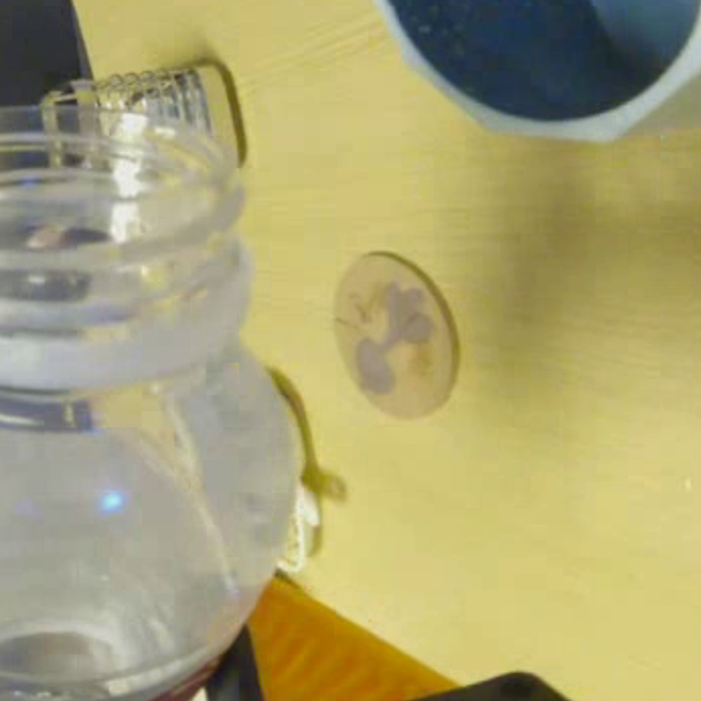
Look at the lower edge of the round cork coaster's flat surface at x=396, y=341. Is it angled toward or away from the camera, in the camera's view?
Away

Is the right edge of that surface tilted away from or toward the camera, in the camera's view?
Toward

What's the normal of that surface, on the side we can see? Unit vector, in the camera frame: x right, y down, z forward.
[-0.78, 0.28, -0.56]

